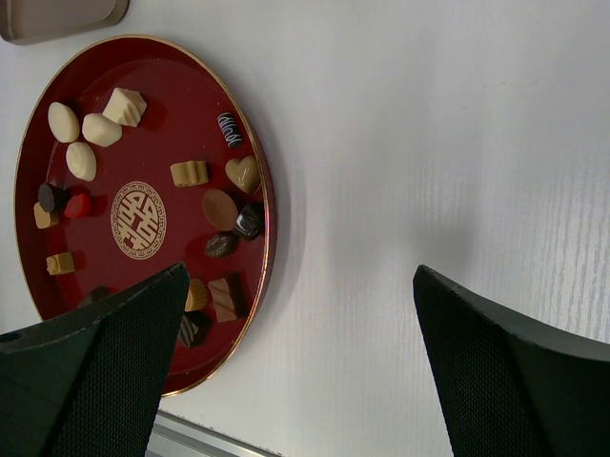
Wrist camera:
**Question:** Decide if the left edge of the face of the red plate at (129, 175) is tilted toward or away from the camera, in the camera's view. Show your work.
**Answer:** Normal (right, down, forward): (-0.43, 0.06, -0.90)
Result: Away from the camera

